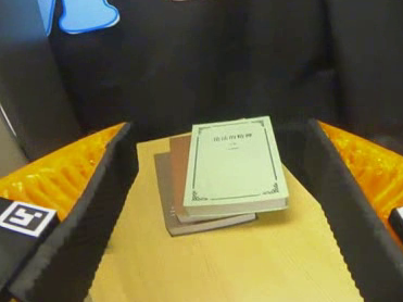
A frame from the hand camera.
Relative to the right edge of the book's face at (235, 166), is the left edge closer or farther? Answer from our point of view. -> farther
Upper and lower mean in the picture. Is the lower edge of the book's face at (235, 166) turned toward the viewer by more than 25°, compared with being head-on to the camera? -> yes
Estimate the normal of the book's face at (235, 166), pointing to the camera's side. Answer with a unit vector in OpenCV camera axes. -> (-0.30, -0.70, -0.64)
